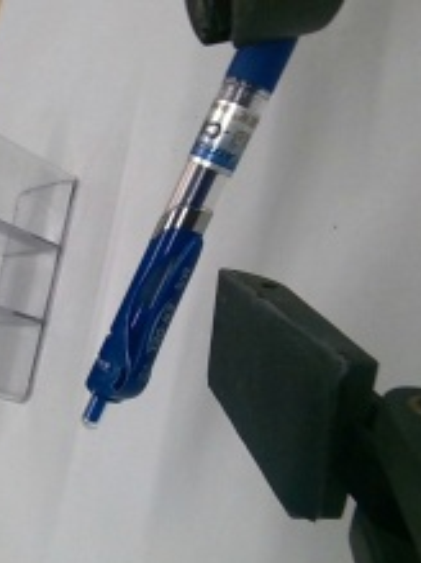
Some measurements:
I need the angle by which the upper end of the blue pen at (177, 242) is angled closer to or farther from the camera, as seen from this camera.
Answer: 5 degrees closer to the camera
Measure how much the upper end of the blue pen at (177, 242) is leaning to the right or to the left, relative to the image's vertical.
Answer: 24 degrees to the right
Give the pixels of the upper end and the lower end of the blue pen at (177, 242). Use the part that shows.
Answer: (270, 31) and (94, 428)
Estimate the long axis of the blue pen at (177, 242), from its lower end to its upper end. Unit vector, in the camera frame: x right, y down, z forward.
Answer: x=0.41, y=-0.90, z=-0.12
